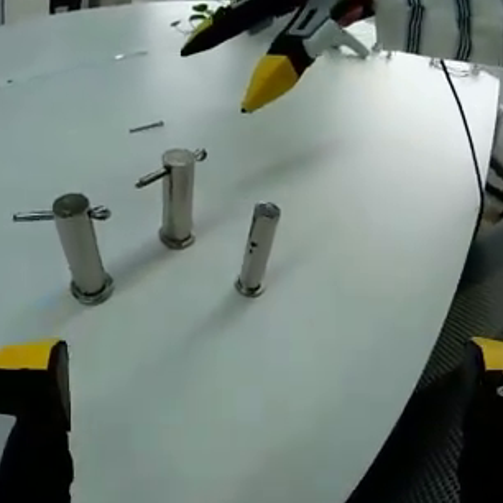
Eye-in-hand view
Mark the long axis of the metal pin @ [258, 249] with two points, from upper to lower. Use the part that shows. [269, 202] and [246, 296]
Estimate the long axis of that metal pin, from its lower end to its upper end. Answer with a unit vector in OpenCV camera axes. (0.15, -0.67, -0.73)
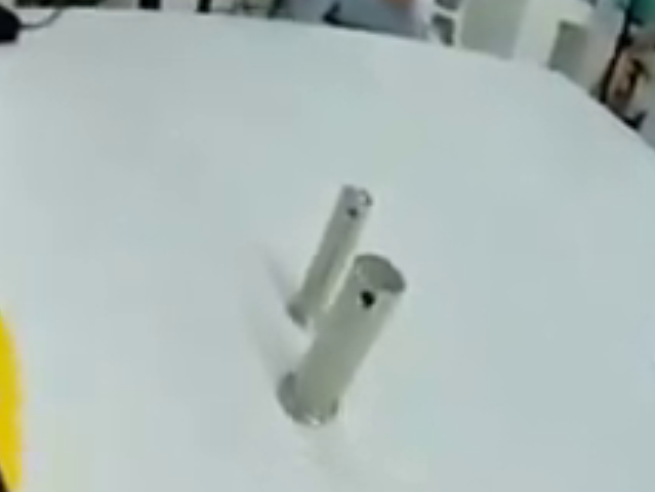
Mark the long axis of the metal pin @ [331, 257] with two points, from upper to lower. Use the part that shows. [360, 188] and [300, 324]
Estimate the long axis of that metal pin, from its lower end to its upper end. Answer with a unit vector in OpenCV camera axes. (0.36, -0.77, -0.52)
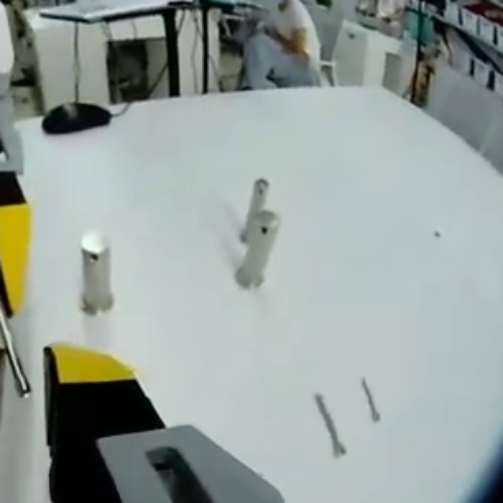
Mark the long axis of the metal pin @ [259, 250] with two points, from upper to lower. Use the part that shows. [270, 211] and [245, 288]
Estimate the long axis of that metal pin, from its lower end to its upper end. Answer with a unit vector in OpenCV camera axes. (0.23, -0.73, -0.64)
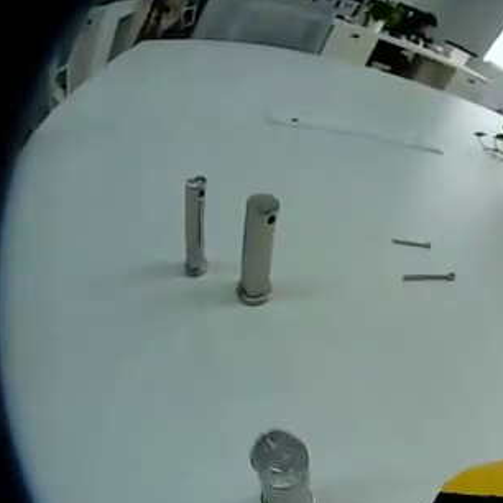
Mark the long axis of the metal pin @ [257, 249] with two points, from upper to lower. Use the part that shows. [264, 194] and [254, 305]
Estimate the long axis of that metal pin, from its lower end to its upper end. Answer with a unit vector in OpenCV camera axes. (0.04, -0.78, -0.62)
